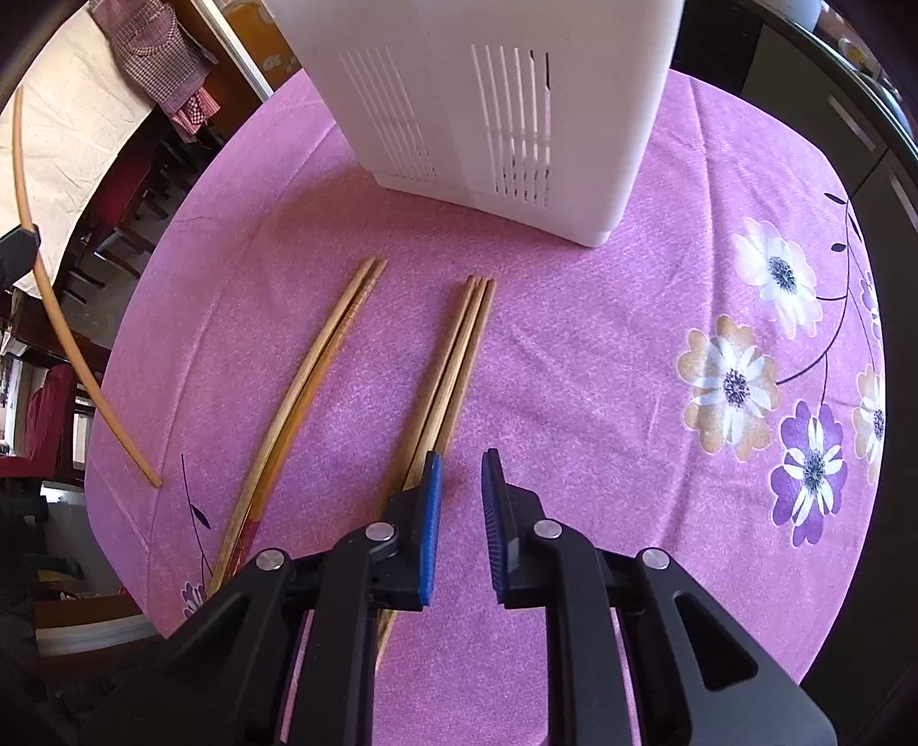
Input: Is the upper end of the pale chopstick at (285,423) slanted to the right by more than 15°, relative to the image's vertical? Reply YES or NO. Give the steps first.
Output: Ends: upper (379,257); lower (217,599)
Result: YES
